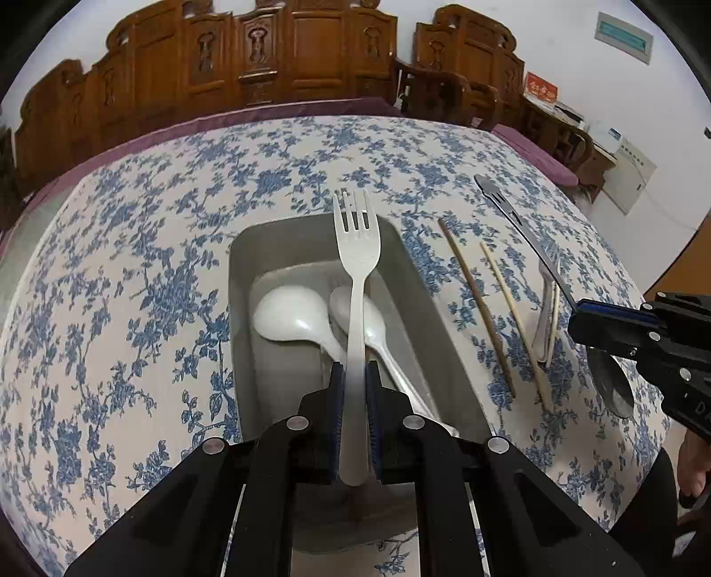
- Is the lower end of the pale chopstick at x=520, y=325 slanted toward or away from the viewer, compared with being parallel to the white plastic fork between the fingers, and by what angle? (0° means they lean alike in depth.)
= 3° toward the viewer
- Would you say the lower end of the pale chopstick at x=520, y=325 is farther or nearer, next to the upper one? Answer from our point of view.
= nearer
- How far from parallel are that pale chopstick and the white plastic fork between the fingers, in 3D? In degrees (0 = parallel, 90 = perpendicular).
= 14°
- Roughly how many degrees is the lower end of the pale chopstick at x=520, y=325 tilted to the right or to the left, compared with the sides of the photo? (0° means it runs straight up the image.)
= 22° to the right
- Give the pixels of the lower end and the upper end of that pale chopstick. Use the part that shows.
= x=549, y=412 and x=481, y=242
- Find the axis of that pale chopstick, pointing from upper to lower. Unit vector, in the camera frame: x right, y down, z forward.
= [0.13, 0.81, -0.57]
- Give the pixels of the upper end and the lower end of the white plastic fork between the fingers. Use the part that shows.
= x=359, y=189 and x=353, y=485
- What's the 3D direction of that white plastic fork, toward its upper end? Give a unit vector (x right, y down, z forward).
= [0.02, -0.91, 0.41]
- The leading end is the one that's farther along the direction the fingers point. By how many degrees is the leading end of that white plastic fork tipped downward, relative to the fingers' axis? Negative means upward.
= -53
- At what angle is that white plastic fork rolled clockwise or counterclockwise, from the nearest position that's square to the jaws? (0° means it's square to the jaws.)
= 1° clockwise
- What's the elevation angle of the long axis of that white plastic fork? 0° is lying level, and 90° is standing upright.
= 13°
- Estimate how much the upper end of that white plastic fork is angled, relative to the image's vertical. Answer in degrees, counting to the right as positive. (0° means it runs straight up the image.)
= 1
